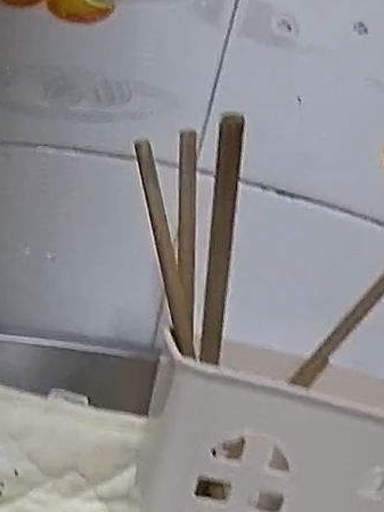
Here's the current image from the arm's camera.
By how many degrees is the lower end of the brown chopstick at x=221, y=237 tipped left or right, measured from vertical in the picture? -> left by 5 degrees
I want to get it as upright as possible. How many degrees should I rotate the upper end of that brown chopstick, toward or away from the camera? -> turn it away from the camera by 25 degrees
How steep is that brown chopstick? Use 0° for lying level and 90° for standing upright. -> 64 degrees
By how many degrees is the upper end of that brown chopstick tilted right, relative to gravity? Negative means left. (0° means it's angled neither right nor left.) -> -8
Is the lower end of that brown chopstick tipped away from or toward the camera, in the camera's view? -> away
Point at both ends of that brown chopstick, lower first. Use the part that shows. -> x=209, y=363 and x=232, y=112
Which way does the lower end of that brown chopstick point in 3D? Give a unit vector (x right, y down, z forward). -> [-0.06, 0.87, 0.49]
